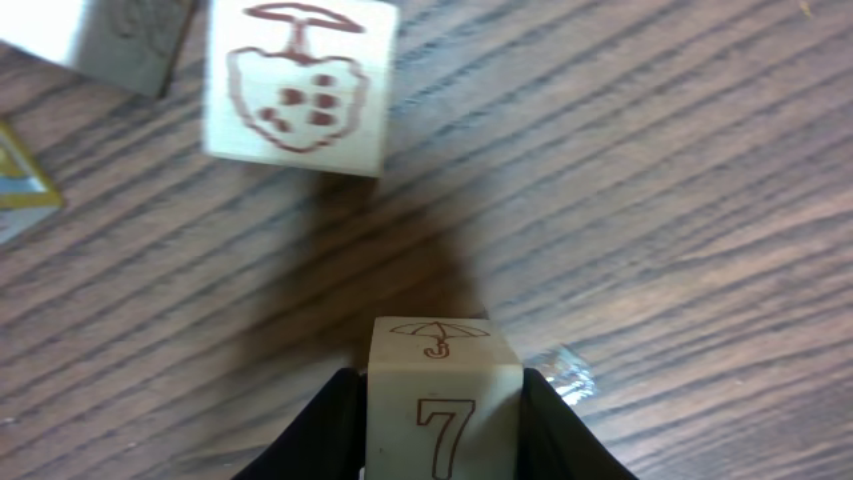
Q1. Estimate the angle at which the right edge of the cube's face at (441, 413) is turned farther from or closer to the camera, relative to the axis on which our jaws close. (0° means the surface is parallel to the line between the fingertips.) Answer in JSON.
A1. {"direction": "farther", "degrees": 4}

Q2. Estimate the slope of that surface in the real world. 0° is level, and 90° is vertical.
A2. 4 degrees

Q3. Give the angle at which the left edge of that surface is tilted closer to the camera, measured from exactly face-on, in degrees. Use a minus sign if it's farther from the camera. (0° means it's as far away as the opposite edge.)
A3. 6

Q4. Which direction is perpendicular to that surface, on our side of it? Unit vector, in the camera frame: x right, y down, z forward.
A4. [0.06, 0.07, -1.00]

